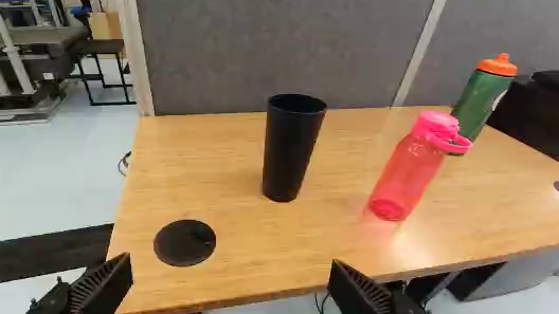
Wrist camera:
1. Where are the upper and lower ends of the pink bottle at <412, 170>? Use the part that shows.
<449, 114> and <381, 218>
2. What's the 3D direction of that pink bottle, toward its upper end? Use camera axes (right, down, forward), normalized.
x=0.19, y=-0.85, z=-0.49
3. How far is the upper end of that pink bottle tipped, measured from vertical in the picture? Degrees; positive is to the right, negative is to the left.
33
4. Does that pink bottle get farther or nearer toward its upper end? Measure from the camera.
nearer
